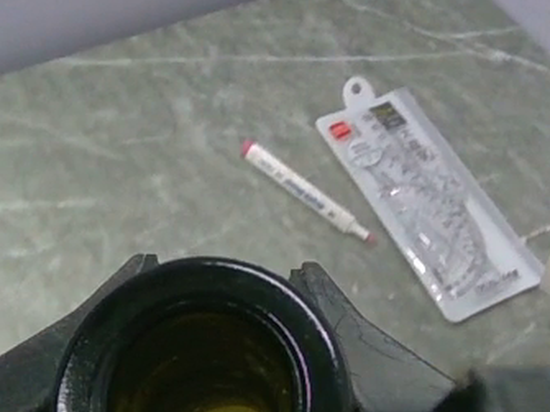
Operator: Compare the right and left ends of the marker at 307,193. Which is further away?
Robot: The left end
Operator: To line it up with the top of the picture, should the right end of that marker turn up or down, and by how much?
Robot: Turn it 37 degrees up
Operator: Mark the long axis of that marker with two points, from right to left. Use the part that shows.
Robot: 373,242 and 242,144
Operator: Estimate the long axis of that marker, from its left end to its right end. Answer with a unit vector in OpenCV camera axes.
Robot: x=0.77, y=0.59, z=-0.24
